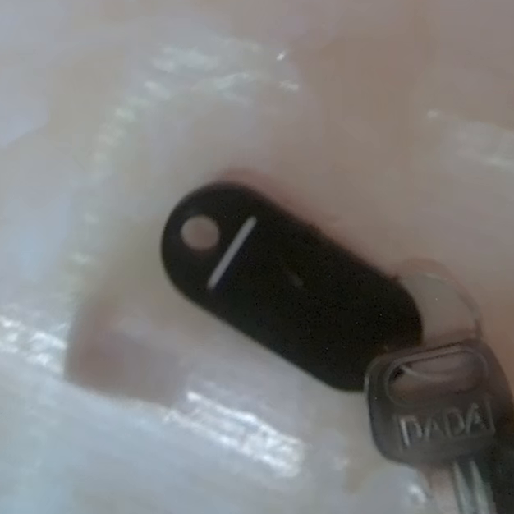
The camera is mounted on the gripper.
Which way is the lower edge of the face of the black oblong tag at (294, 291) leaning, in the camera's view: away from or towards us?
away

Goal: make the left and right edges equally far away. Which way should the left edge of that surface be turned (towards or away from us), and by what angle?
turn it 6 deg towards us

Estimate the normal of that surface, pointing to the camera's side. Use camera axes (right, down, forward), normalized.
(-0.16, 0.28, -0.95)

